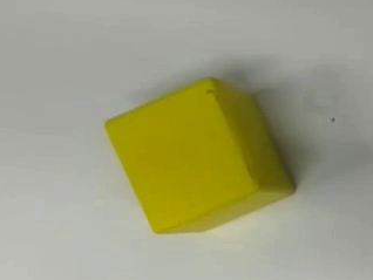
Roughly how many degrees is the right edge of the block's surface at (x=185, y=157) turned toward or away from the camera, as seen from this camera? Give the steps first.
Normal (right, down, forward): x=-0.36, y=-0.02, z=-0.93
Result: 21 deg toward

